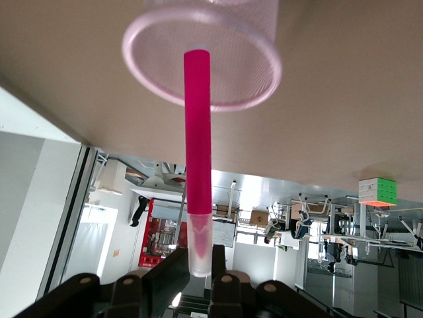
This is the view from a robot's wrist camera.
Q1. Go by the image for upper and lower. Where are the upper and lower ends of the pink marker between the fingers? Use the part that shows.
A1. (196, 48) and (199, 278)

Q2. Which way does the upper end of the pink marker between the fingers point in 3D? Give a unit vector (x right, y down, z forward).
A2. [-0.01, -1.00, 0.00]

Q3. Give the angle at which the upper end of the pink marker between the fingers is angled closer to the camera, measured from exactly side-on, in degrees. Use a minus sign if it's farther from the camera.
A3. 1

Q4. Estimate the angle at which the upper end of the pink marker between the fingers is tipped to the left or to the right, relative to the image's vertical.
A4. To the left by 1°.

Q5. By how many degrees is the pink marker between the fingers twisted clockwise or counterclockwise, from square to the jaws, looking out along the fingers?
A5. 0°.

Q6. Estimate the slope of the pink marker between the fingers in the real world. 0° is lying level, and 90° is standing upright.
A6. 72°.

